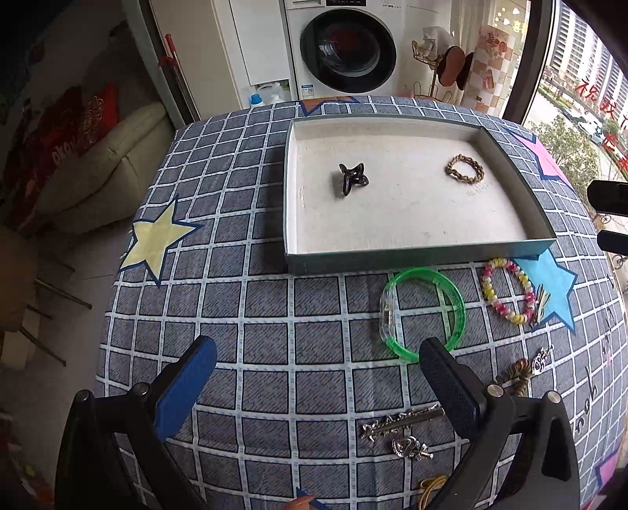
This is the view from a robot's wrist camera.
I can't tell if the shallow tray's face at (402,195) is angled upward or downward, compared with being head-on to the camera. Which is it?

upward

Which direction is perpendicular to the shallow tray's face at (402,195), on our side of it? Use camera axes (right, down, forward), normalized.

[-0.10, -0.49, -0.87]

